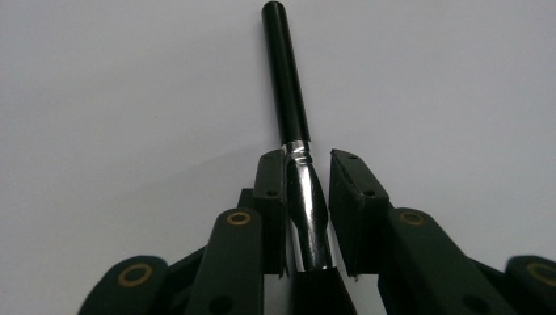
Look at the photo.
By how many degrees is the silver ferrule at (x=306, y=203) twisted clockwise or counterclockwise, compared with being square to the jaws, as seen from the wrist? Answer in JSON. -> {"direction": "CCW", "degrees": 11}
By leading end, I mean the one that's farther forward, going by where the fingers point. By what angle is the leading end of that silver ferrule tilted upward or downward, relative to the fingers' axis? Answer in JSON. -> {"direction": "up", "degrees": 56}
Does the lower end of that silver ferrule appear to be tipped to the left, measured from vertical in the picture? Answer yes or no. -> No.
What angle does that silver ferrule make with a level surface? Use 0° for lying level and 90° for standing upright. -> 3 degrees.
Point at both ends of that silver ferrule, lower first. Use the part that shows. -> (x=319, y=269) and (x=295, y=141)
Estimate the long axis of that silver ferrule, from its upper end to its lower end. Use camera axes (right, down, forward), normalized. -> [0.16, 0.95, -0.28]
